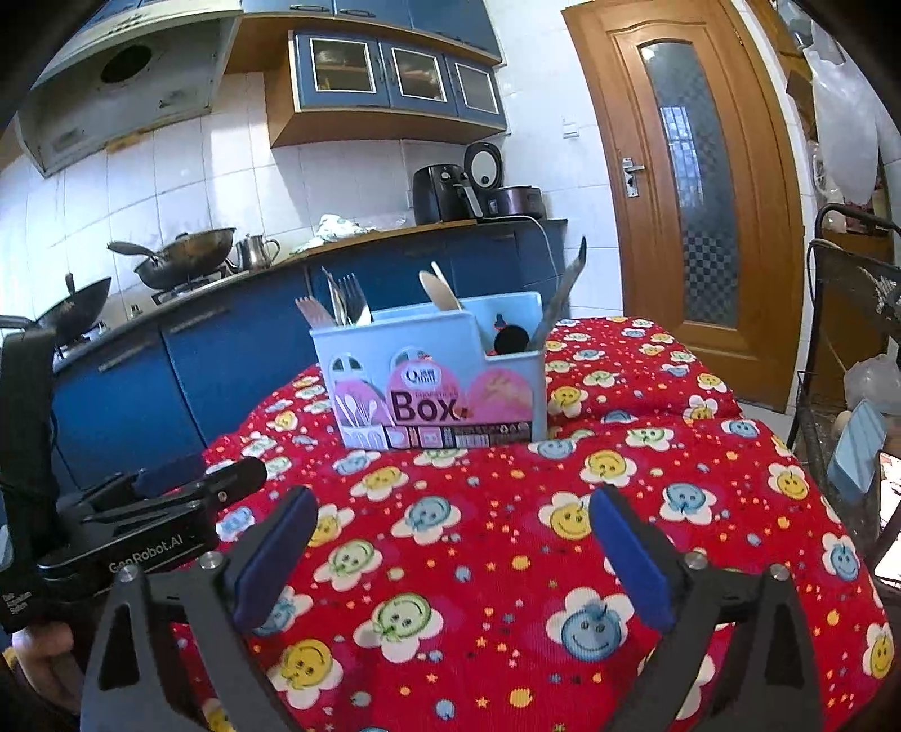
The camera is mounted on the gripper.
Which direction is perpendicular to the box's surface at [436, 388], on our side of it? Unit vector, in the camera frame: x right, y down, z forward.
(-0.16, 0.33, -0.93)
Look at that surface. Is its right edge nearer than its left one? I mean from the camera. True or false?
true
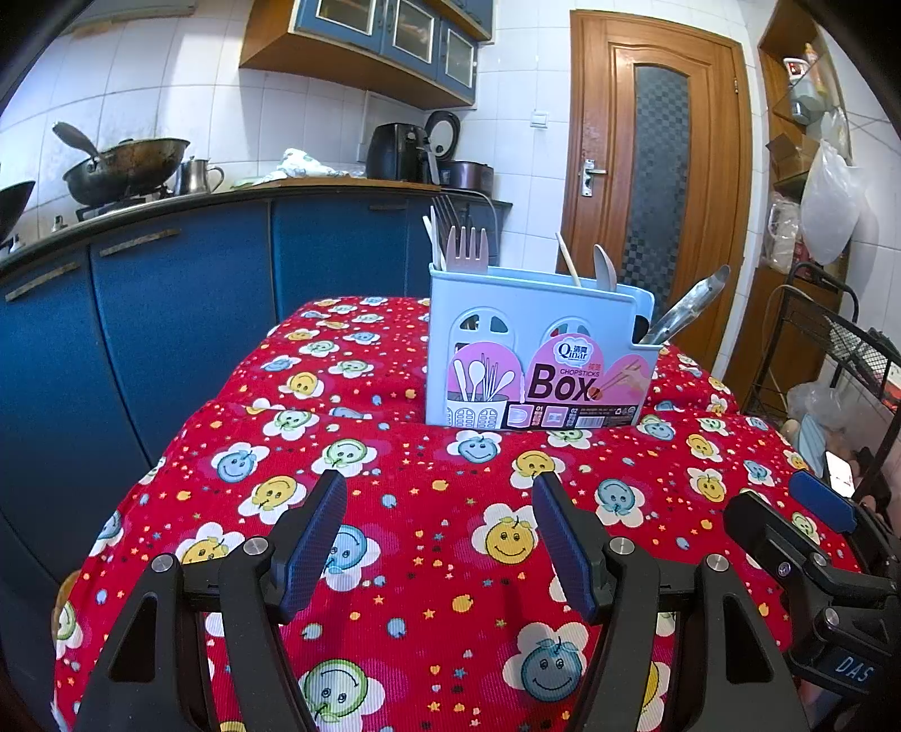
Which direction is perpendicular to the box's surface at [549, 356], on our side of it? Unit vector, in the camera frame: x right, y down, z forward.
(0.08, 0.40, -0.91)
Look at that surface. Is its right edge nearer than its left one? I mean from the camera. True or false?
false
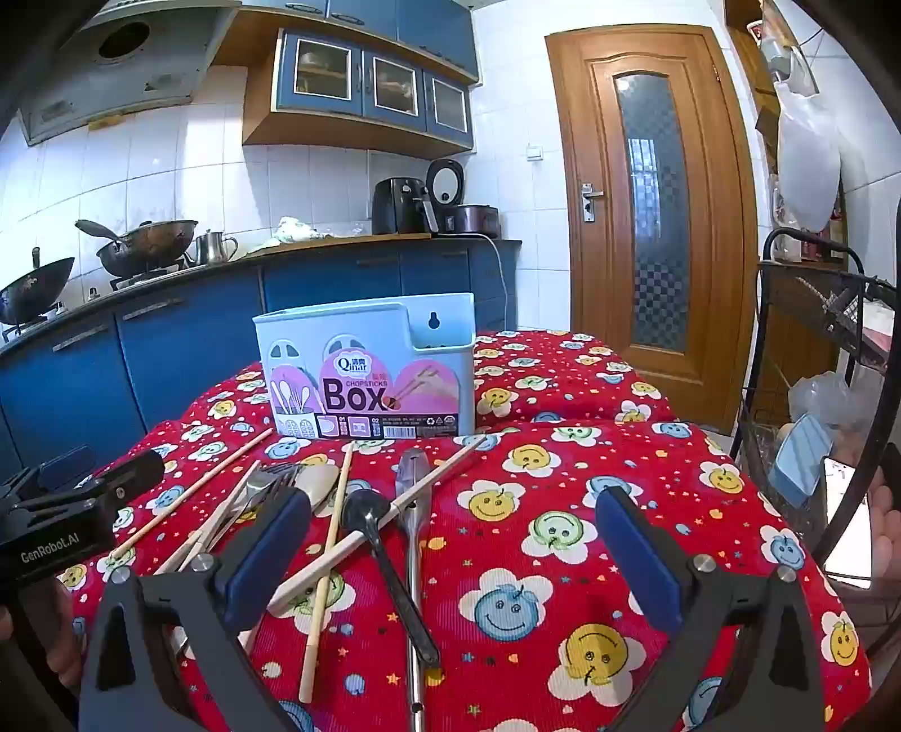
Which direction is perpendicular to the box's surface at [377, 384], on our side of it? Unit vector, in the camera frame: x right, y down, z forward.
(-0.03, 0.28, -0.96)
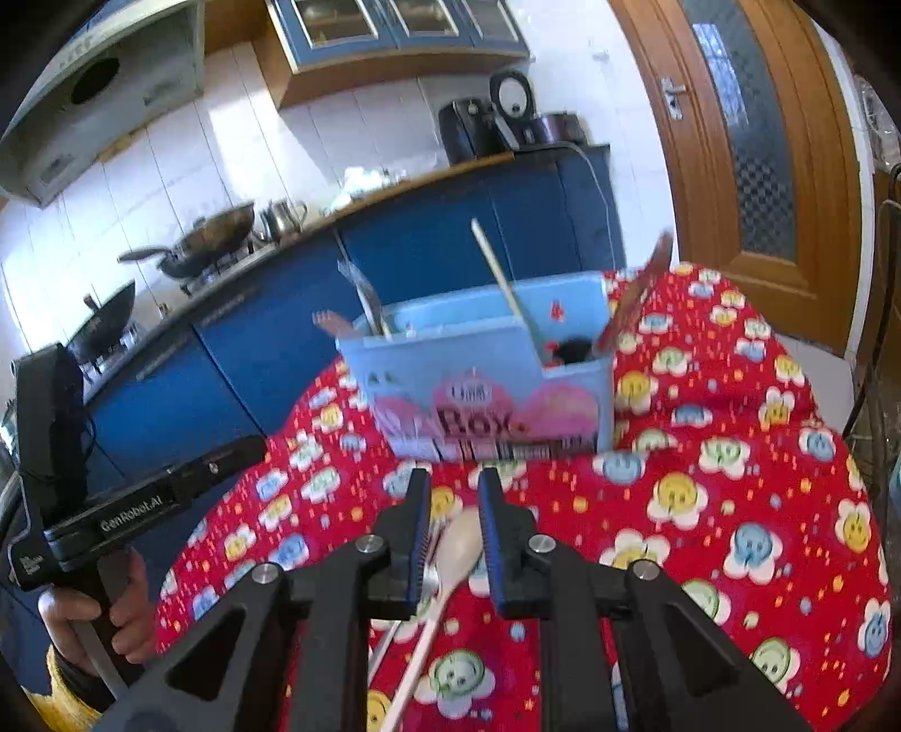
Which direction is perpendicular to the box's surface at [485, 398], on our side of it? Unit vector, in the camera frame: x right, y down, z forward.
(-0.27, 0.53, -0.80)
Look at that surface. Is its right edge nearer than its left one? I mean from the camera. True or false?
true
